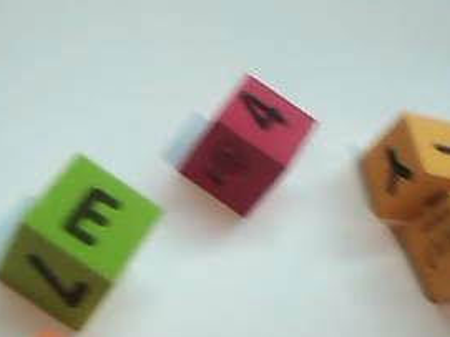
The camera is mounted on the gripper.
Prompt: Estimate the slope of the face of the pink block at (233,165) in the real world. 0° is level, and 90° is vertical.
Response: 90°

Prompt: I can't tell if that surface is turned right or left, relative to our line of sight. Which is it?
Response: Left

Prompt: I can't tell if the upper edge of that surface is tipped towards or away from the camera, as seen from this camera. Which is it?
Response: Towards

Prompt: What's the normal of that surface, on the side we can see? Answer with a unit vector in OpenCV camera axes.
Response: x=-0.37, y=0.57, z=-0.73

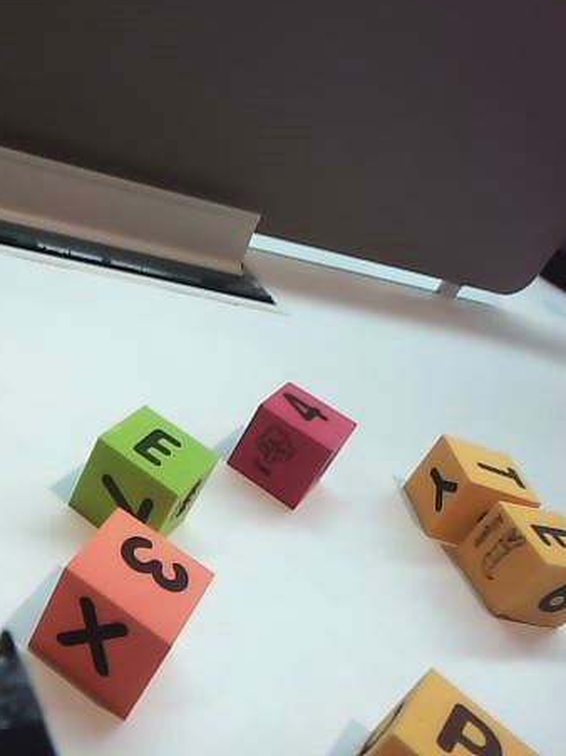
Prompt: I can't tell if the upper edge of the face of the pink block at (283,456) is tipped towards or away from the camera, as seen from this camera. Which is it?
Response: Towards

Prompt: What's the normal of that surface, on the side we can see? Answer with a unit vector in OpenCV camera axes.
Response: x=-0.34, y=0.28, z=-0.90

